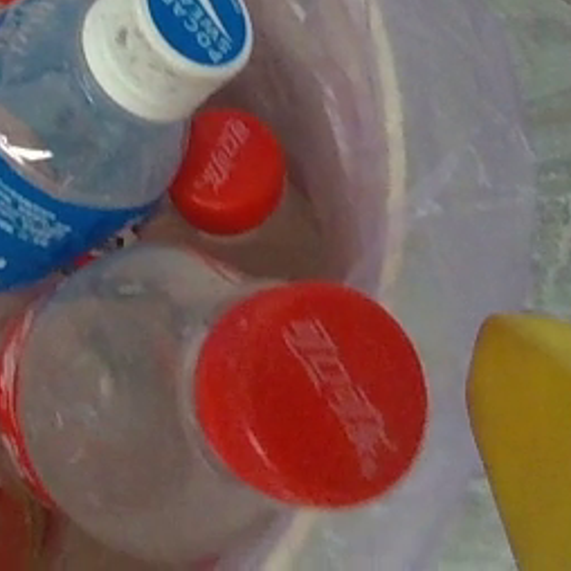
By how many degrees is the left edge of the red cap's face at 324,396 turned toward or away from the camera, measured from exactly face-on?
Toward by 22°
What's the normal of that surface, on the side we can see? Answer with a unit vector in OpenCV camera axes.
x=0.33, y=-0.18, z=-0.92
